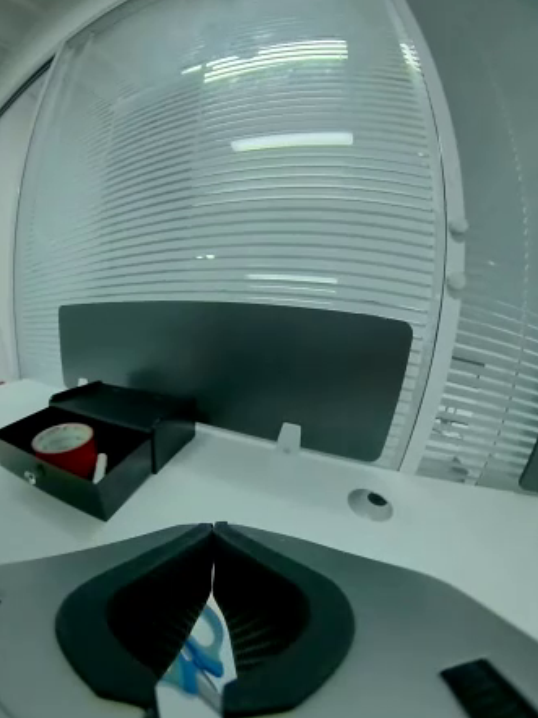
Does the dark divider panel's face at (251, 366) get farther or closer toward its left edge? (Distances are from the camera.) Farther.
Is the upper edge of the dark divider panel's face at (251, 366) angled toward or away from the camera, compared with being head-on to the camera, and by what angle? Toward by 10 degrees.
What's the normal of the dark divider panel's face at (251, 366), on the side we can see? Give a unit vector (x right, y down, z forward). [-0.21, 0.14, -0.97]
